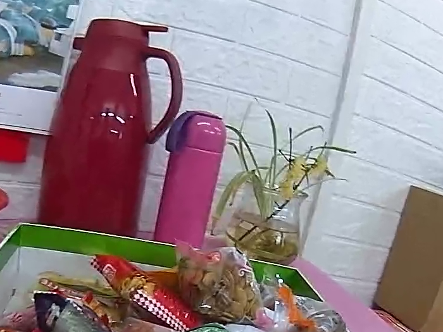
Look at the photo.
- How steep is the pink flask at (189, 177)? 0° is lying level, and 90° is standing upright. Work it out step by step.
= Ends: upper (199, 110); lower (179, 244)
Axis, lower to upper (right, down, forward): [0.16, -0.98, -0.13]
Up: [0.22, -0.97, -0.11]
Result: 87 degrees
